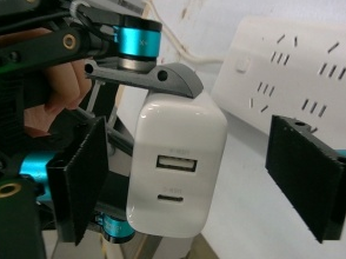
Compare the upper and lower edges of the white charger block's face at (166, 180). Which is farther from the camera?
The lower edge
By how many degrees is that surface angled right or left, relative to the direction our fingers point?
Left by 8°
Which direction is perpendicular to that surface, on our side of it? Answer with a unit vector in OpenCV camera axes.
(-0.09, 0.29, -0.95)
